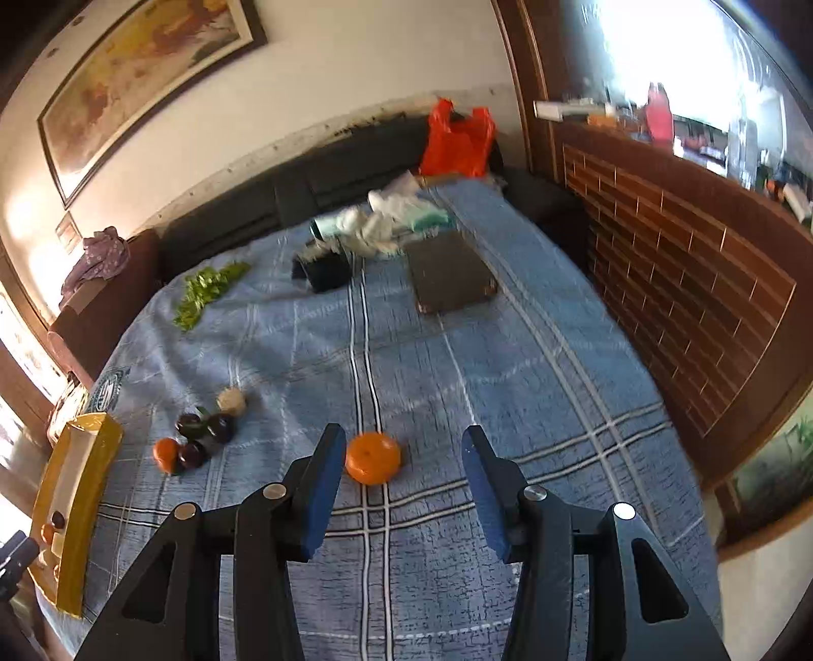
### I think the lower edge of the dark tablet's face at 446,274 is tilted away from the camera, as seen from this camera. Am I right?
No

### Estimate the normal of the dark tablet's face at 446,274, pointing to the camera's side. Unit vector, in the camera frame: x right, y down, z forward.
[-0.29, -0.72, -0.63]

